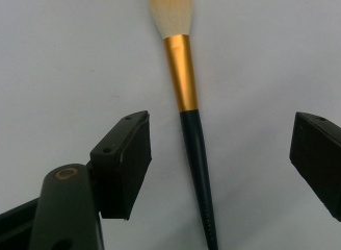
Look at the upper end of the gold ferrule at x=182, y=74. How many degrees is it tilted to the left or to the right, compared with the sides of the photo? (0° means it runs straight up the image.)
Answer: 11 deg left
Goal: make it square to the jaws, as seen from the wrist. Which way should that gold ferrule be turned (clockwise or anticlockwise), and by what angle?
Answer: turn it 11 deg clockwise
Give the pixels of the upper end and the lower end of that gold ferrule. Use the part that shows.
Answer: x=175, y=35 and x=189, y=110
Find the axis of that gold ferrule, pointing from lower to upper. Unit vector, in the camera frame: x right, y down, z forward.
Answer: [-0.19, -0.98, -0.06]
